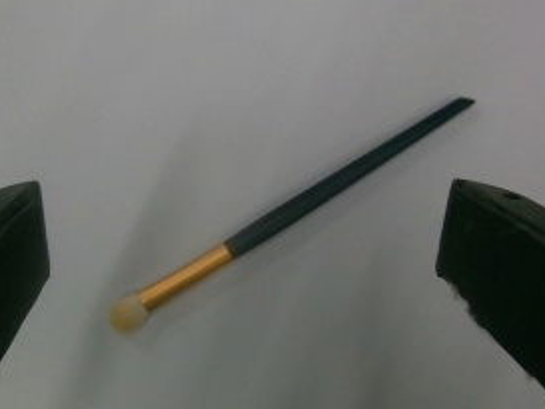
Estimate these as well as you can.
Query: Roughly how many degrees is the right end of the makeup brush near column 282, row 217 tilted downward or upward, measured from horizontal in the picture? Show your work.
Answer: Ends: right column 470, row 98; left column 111, row 324
Result: 32 degrees upward.
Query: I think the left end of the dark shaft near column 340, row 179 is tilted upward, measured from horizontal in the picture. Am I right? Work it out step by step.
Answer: Ends: left column 228, row 250; right column 469, row 98
Result: No.
